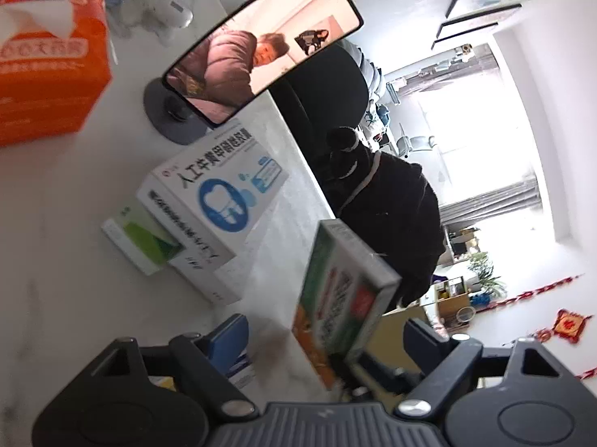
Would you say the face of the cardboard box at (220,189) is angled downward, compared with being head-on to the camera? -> No.
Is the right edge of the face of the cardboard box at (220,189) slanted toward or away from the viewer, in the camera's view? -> Away from the viewer.
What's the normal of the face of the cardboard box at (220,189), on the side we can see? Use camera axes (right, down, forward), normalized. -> x=0.70, y=-0.47, z=-0.55
